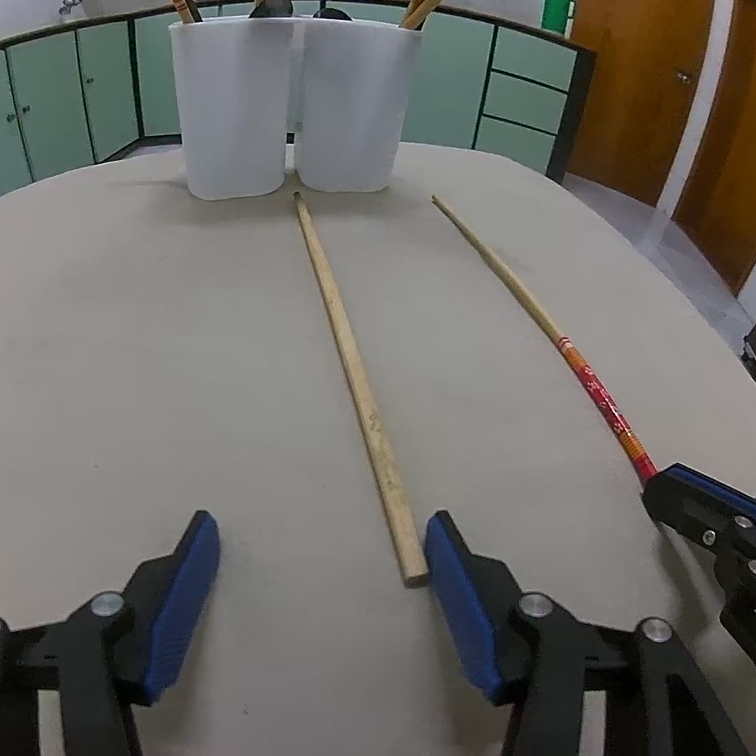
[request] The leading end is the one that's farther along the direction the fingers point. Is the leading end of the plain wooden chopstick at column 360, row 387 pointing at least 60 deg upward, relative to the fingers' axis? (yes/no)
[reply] No.
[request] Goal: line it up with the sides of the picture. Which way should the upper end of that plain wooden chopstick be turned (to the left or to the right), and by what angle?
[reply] Turn it right by 17 deg.
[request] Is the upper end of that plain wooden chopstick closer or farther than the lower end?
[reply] Farther.
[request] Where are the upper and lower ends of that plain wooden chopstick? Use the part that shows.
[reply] column 296, row 192 and column 418, row 585
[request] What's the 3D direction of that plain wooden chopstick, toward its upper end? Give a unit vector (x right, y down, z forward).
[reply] (-0.26, -0.74, 0.62)
